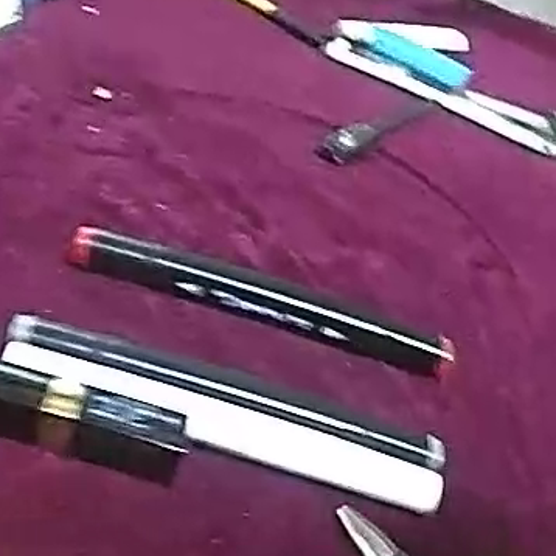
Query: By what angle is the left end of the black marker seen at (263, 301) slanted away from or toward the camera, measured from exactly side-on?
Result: 5° toward the camera
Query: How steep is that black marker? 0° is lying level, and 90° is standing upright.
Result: 0°
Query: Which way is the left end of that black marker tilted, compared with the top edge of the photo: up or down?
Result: up
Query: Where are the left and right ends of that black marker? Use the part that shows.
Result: (71, 244) and (450, 366)
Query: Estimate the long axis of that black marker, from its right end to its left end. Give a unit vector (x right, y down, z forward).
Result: (-0.95, -0.29, -0.09)
